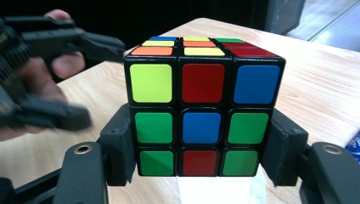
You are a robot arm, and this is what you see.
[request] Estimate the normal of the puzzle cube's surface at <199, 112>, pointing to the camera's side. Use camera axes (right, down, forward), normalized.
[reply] [-0.01, 0.40, -0.91]
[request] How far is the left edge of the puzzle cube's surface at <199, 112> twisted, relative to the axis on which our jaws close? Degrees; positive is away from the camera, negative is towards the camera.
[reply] 1
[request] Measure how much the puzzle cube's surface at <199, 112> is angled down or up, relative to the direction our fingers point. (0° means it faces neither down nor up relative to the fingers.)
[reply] 6 degrees down.
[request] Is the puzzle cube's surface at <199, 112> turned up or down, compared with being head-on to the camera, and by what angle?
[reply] 27 degrees down.
